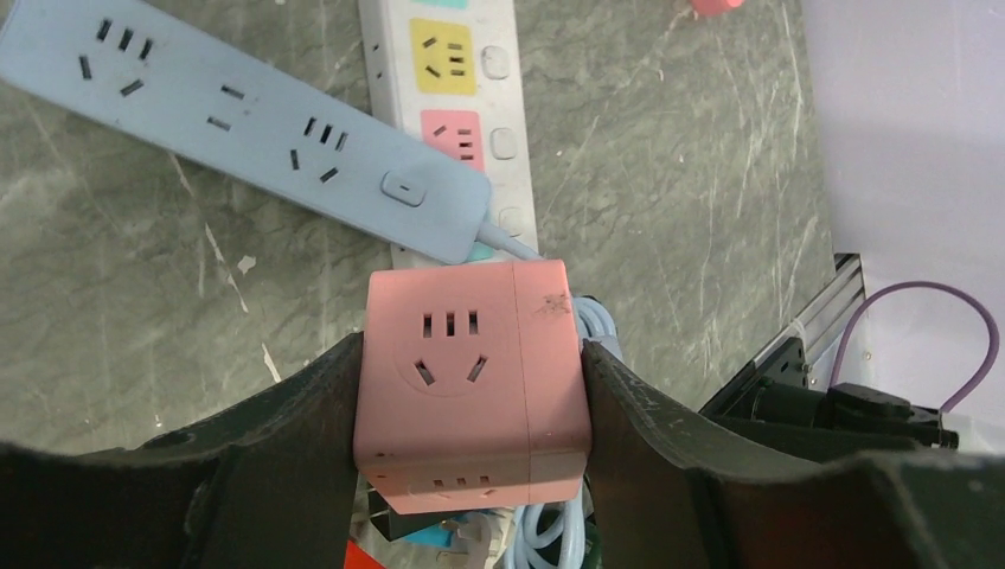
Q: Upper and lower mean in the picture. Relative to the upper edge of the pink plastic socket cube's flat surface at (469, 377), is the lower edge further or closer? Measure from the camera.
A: closer
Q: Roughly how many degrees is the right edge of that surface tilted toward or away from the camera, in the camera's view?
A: toward by 4 degrees
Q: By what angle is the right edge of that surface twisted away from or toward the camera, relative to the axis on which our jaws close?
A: 0 degrees
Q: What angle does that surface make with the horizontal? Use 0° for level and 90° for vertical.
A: 46 degrees
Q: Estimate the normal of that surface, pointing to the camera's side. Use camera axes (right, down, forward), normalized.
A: [0.00, -0.46, -0.89]
